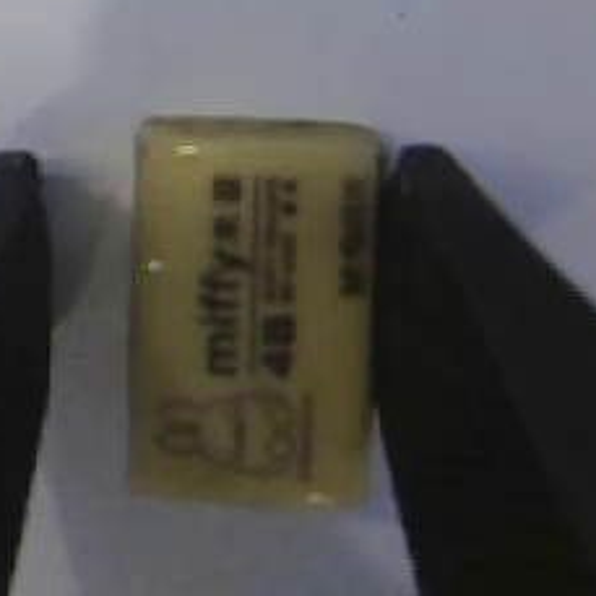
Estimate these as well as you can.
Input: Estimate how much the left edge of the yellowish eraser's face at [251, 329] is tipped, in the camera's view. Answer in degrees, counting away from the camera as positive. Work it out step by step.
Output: Normal (right, down, forward): x=-0.02, y=0.29, z=-0.96
Result: 4
